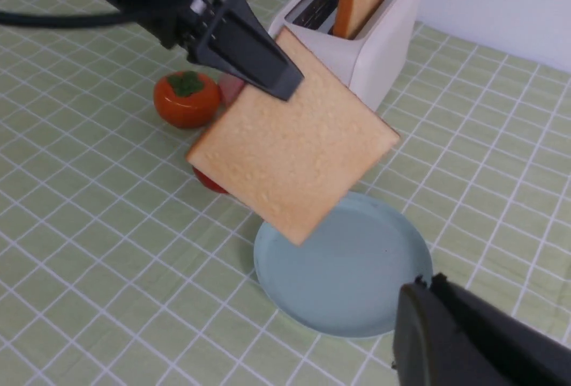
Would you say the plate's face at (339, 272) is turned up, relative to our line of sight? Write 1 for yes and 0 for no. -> 1
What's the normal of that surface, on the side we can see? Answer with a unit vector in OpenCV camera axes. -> (0.04, -0.66, -0.75)
